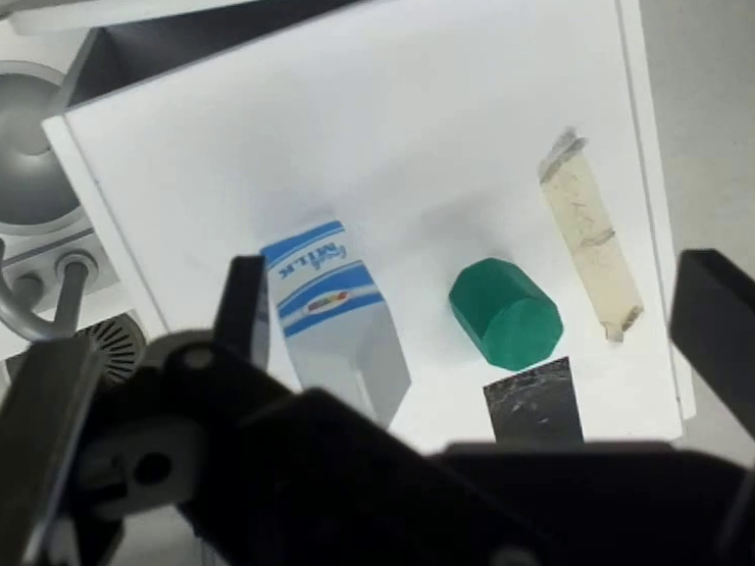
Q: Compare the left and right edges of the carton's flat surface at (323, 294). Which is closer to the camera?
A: Right
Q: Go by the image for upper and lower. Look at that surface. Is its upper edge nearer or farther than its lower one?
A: Farther
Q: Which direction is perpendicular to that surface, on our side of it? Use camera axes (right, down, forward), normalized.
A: x=-0.24, y=-0.82, z=-0.52
